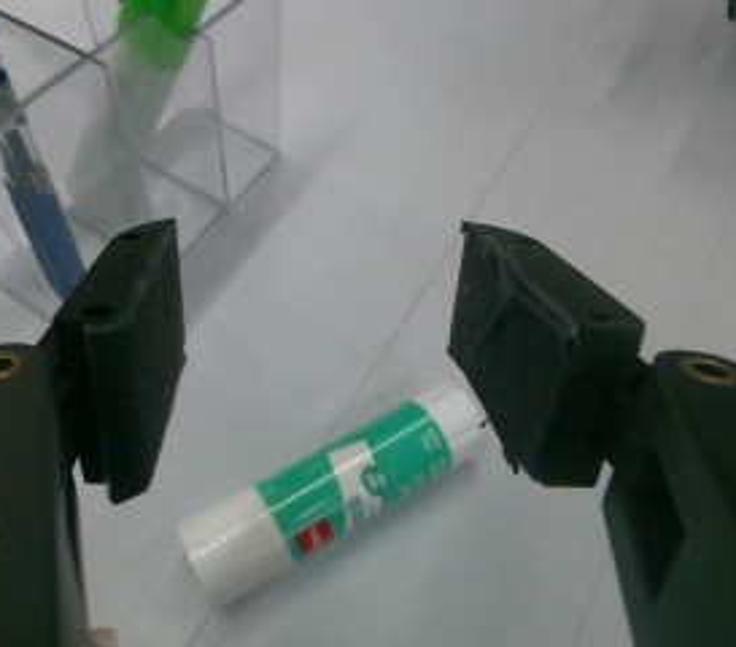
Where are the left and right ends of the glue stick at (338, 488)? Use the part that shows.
(194, 571) and (478, 406)
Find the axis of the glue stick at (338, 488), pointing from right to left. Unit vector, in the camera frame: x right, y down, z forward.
(-0.83, 0.43, -0.36)
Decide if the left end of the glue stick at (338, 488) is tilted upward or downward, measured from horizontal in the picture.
downward
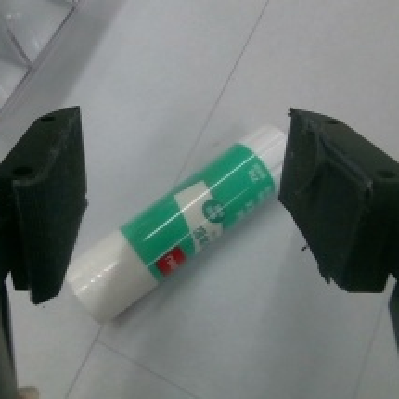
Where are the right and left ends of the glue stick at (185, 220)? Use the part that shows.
(290, 140) and (80, 301)
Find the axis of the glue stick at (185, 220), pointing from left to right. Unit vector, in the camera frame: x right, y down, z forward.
(0.78, -0.60, 0.17)
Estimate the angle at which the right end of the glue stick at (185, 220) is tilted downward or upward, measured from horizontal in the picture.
upward by 37°
